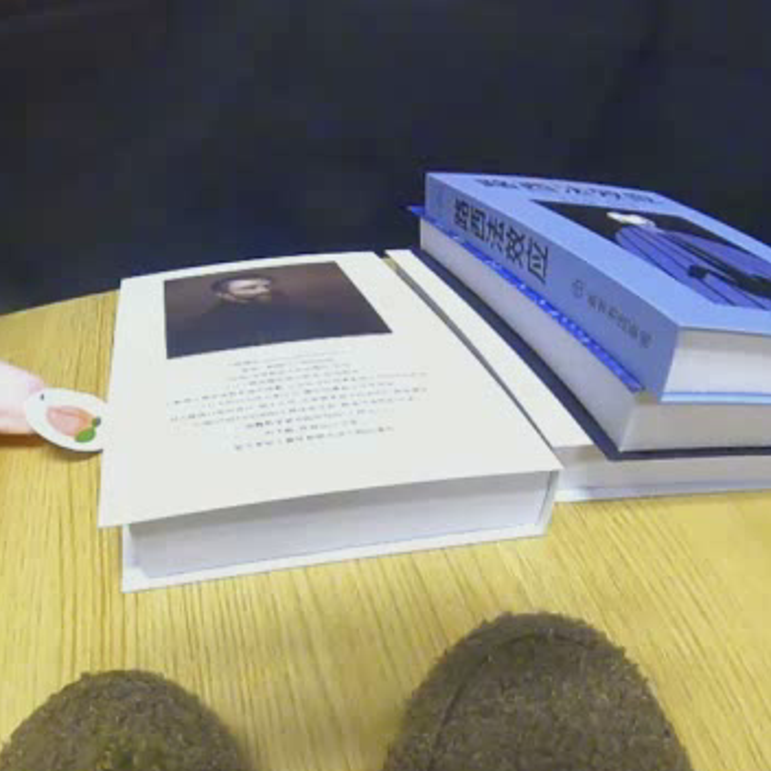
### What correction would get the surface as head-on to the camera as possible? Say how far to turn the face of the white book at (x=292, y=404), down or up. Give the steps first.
Normal (right, down, forward): (0.02, -0.86, -0.51)
Result: turn it 57 degrees down

